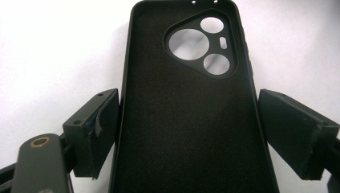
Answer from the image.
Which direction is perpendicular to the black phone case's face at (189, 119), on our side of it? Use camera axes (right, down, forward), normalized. x=-0.01, y=-0.43, z=-0.90
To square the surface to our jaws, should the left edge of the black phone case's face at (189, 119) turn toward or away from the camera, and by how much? Turn it 1 deg toward the camera
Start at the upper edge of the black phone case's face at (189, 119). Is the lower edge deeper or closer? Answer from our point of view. Closer
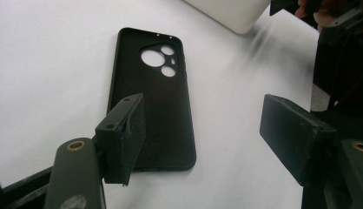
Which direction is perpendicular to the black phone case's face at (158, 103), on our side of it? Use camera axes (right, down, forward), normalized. x=0.31, y=-0.54, z=-0.78
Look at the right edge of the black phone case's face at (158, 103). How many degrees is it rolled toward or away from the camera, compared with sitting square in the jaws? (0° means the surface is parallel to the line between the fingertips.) 19 deg away from the camera
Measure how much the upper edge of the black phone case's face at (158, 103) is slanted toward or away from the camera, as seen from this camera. 34 deg away from the camera
